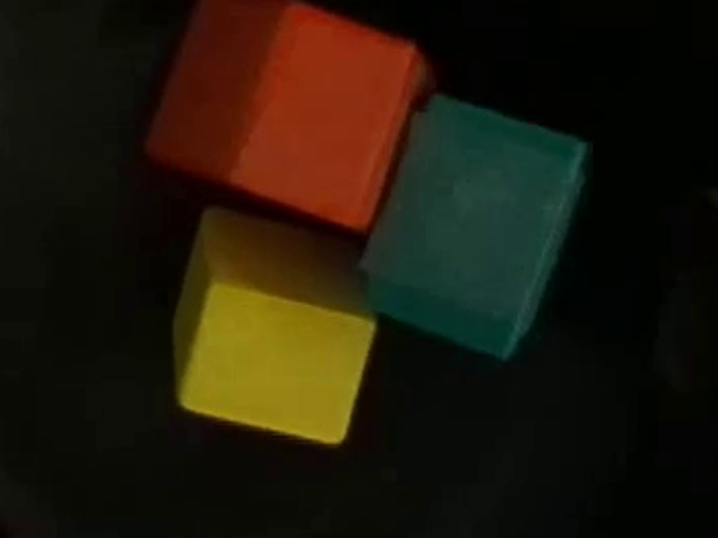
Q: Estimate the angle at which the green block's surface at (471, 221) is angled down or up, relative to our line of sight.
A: 2 degrees down
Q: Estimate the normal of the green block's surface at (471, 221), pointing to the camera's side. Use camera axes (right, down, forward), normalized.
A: (-0.15, 0.06, -0.99)
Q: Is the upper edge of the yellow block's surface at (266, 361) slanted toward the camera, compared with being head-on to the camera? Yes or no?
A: yes
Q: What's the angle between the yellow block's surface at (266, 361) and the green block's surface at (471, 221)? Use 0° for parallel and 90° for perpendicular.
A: 25 degrees
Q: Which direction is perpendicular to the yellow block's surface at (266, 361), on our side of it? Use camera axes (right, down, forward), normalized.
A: (0.17, 0.35, -0.92)
